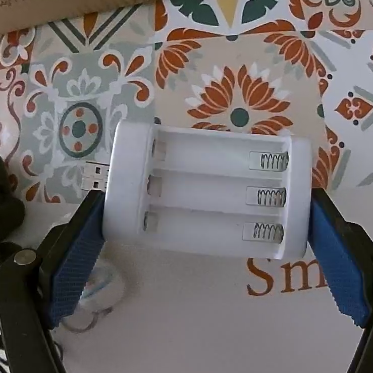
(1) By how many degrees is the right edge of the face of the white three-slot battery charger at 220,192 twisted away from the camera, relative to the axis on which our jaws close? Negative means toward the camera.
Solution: -1
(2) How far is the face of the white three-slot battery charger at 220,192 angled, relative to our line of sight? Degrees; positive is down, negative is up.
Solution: -4
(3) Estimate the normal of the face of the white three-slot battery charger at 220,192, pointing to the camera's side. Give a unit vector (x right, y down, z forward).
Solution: x=-0.07, y=-0.09, z=-0.99
